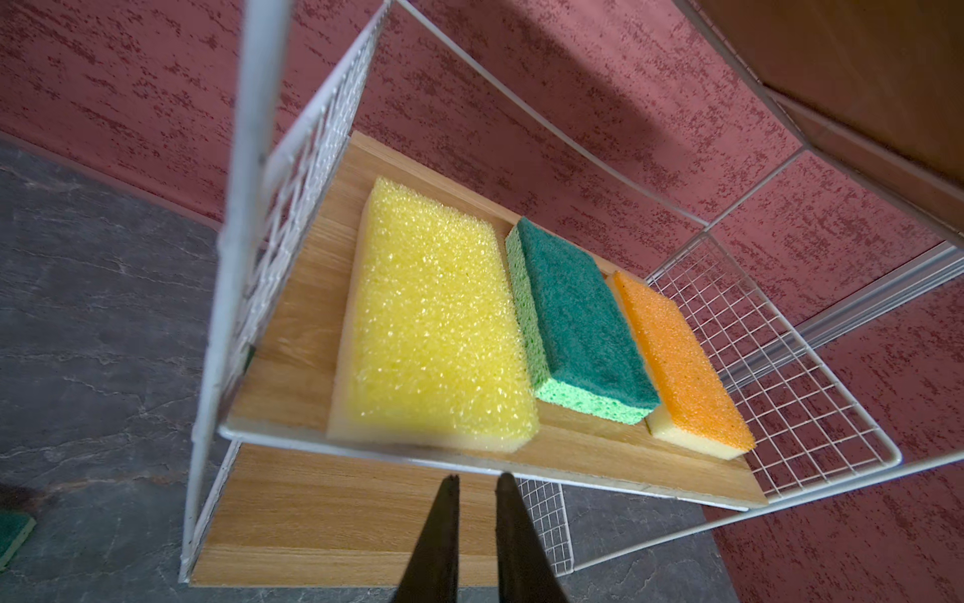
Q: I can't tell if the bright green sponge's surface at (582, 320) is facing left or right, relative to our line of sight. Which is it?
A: right
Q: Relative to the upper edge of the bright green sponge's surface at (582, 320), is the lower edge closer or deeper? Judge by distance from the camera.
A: closer
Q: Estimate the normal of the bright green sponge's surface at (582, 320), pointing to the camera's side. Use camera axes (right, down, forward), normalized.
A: x=0.52, y=-0.61, z=-0.59
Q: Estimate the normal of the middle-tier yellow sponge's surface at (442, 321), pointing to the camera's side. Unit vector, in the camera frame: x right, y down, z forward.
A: x=0.49, y=-0.62, z=-0.61
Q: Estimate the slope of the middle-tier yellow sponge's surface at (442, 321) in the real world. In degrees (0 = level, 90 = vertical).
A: 3 degrees
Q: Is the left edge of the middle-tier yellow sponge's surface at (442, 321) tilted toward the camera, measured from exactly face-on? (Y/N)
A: Y
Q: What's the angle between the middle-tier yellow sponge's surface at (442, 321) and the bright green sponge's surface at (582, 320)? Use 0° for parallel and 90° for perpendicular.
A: 2 degrees
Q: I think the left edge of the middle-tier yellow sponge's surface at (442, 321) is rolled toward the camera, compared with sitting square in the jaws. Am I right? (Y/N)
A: Y
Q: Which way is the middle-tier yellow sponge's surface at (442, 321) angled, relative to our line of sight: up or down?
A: up
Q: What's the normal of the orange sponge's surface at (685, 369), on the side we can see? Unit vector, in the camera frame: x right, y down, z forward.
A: x=0.51, y=-0.61, z=-0.61
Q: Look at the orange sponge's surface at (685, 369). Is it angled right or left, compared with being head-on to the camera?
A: right
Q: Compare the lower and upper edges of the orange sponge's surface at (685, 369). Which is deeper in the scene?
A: the upper edge
